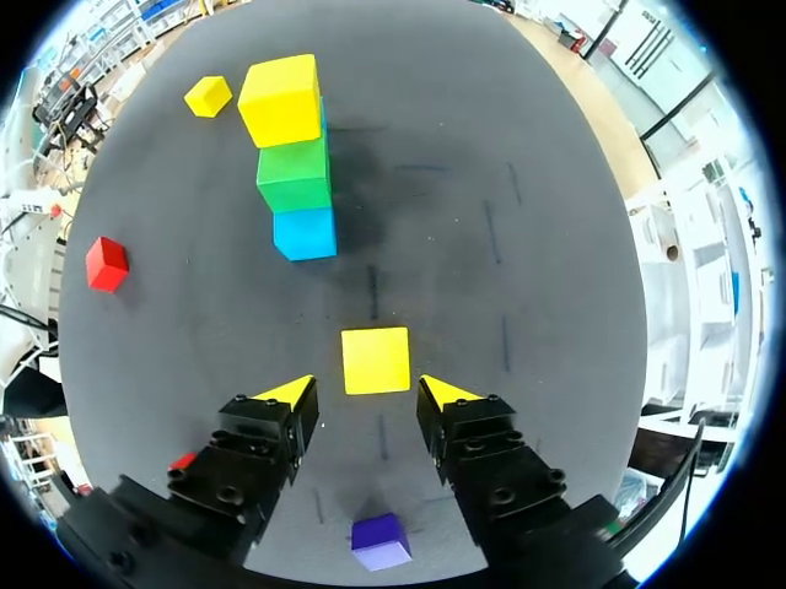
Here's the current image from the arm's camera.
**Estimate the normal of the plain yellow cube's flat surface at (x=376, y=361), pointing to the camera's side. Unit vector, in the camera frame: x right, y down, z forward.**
x=0.09, y=-0.11, z=-0.99

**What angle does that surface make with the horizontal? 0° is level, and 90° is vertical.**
2 deg

